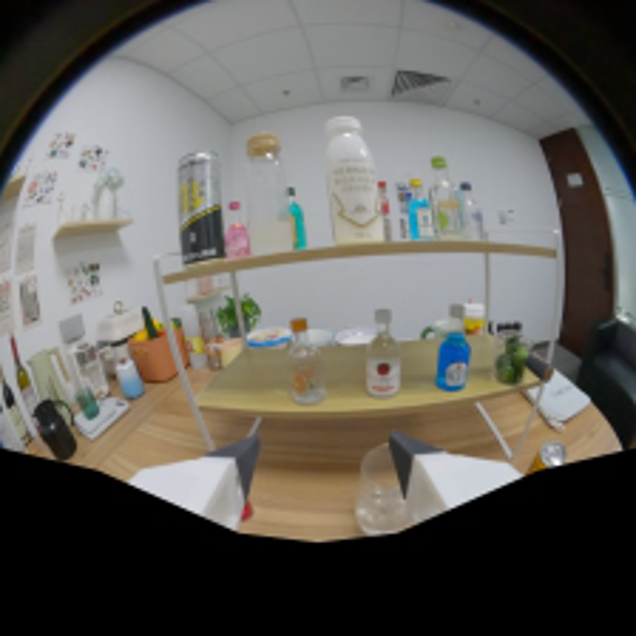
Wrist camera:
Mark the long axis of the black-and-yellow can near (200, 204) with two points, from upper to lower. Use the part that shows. (200, 151) and (205, 259)
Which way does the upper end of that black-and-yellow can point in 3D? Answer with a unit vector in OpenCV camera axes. [-0.10, -0.97, -0.23]
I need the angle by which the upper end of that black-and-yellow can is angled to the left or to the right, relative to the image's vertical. 3 degrees to the left
